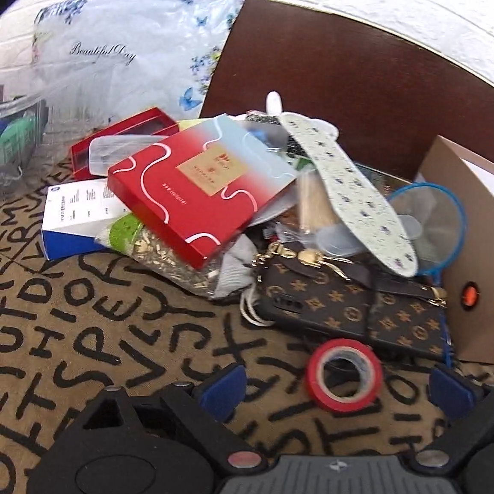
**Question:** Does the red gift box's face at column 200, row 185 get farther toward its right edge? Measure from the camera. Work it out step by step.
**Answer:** Normal (right, down, forward): x=0.35, y=-0.54, z=-0.77
Result: yes

